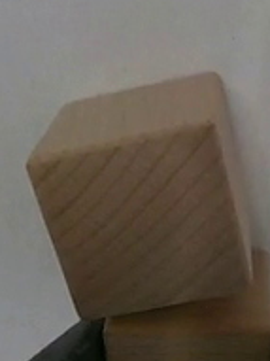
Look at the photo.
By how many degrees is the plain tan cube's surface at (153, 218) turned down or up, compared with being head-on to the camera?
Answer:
down by 32°
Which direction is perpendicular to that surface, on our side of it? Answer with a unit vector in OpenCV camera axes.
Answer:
(-0.07, 0.49, -0.87)
